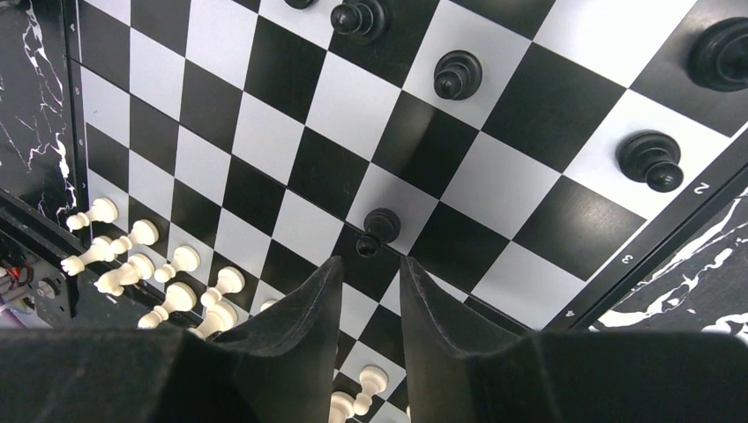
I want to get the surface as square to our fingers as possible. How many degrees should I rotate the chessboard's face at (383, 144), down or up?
turn it down by 22 deg
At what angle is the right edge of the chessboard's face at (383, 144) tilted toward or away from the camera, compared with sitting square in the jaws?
toward by 21 deg
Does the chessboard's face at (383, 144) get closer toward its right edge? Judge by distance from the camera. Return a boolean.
true
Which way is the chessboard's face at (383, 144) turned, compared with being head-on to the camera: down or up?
down
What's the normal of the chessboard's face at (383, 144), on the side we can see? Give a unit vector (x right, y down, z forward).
[-0.36, 0.42, -0.83]
